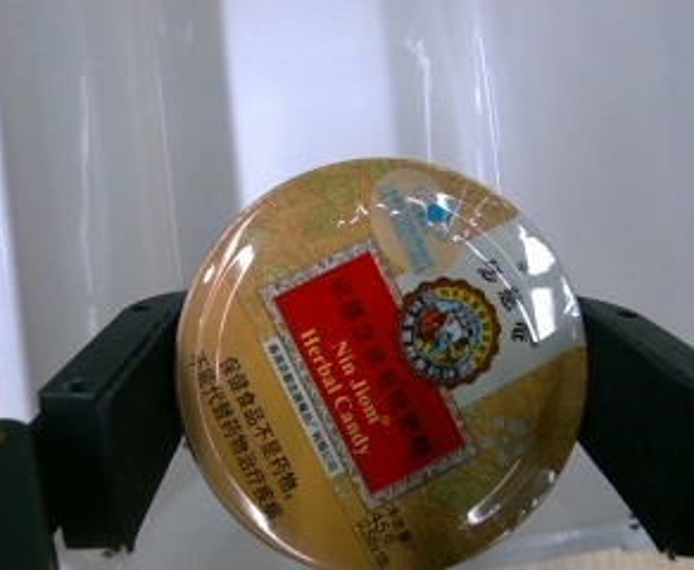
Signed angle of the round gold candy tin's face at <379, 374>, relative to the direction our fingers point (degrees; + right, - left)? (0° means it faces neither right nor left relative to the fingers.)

2

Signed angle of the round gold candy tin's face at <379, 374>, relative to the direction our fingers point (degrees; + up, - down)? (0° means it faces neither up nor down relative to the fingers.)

20

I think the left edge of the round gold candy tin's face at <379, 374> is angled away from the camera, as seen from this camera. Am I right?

No

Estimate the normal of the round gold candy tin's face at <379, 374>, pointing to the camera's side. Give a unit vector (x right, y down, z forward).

x=0.08, y=-0.03, z=-1.00

